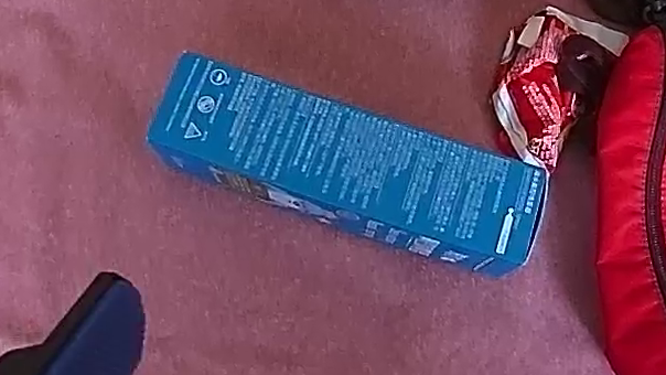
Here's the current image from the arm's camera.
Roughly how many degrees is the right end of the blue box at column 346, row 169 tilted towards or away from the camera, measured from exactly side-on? towards by 2°
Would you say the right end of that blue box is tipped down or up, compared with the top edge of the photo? down
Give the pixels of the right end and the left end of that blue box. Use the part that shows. column 536, row 235 and column 159, row 98
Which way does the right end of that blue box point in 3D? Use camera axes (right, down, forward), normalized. (0.94, 0.34, -0.04)
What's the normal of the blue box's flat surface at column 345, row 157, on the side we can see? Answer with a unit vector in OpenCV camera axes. (-0.01, -0.13, -0.99)
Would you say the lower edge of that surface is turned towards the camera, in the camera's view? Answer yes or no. yes
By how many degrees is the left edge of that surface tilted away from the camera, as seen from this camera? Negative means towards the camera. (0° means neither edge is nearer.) 0
